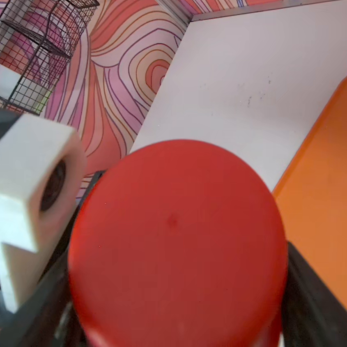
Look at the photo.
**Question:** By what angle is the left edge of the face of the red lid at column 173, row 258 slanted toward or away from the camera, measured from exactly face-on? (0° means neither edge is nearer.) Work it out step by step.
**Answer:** Normal (right, down, forward): (-0.03, -0.42, -0.91)
Result: 2 degrees away

